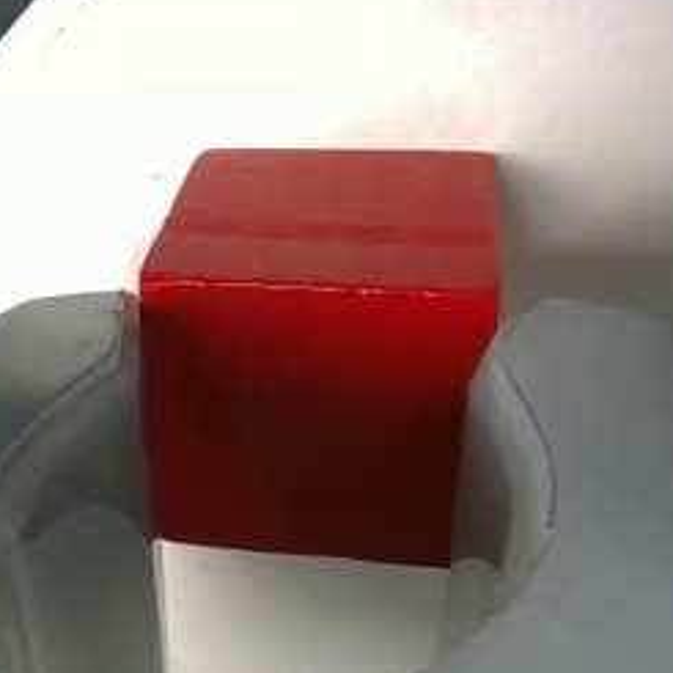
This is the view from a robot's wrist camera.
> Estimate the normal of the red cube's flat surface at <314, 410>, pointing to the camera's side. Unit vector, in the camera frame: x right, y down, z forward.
[-0.10, 0.46, -0.88]
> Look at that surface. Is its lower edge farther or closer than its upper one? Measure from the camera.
Farther
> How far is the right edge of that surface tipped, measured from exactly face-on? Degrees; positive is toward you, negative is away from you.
8
